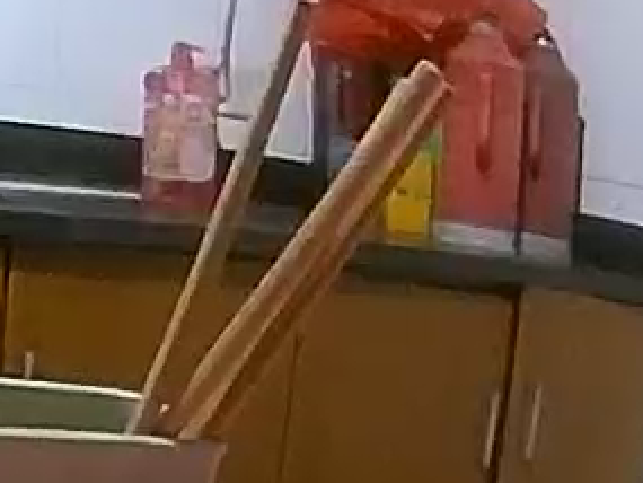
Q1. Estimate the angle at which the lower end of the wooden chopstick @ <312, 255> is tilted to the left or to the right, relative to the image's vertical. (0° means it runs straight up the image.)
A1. to the left by 35°

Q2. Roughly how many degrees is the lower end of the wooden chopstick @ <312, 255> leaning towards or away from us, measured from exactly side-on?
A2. towards us by 1°

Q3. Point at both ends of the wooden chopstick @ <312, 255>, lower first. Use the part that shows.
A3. <179, 440> and <437, 69>

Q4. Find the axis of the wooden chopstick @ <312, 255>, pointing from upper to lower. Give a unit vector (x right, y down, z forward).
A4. x=-0.60, y=0.80, z=-0.03

